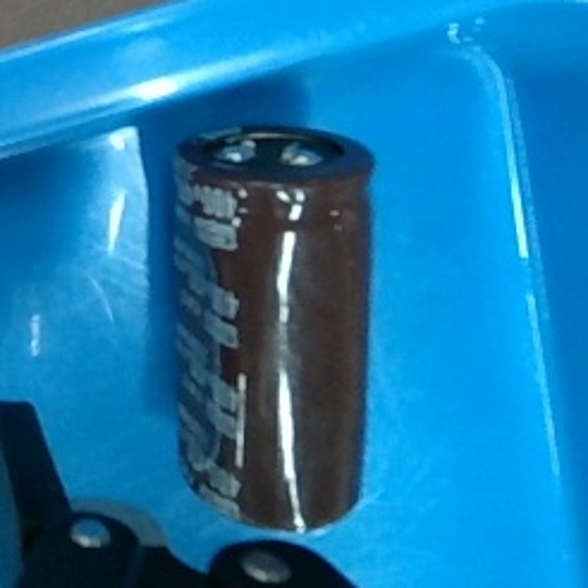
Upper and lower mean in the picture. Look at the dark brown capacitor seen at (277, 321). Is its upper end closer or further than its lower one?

Closer

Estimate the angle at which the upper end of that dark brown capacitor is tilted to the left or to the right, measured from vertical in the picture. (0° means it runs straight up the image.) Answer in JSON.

{"direction": "right", "degrees": 1}

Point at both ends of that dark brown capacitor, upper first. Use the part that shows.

(278, 127) and (274, 528)

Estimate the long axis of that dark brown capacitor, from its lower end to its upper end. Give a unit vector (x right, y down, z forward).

x=0.04, y=-0.91, z=-0.40

